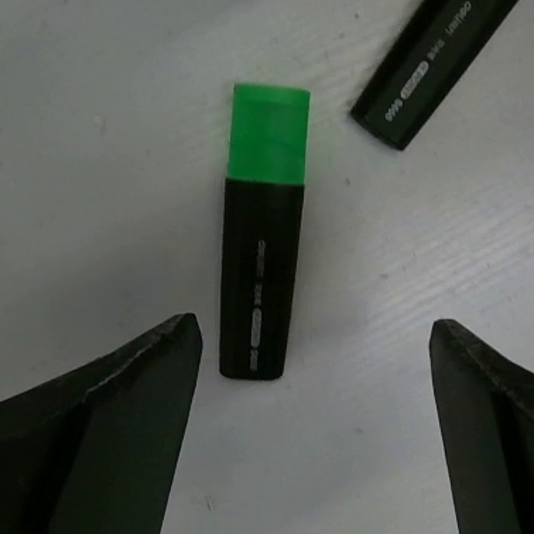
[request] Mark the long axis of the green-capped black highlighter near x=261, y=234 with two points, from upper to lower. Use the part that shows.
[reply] x=275, y=86 and x=248, y=379
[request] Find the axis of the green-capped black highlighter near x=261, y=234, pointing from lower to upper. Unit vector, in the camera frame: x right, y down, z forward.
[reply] (0.09, -0.97, -0.23)
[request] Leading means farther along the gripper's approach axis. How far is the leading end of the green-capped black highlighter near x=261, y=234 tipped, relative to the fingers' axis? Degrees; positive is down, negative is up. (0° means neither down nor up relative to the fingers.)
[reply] -52
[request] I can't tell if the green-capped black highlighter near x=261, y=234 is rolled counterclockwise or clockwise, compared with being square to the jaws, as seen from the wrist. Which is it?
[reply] clockwise
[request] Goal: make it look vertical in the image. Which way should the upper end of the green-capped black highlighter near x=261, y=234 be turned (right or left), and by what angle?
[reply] turn it left by 5°
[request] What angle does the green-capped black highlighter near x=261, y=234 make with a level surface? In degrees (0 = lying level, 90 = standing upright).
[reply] 4°
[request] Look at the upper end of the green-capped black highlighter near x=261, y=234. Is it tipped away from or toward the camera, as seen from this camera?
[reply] toward
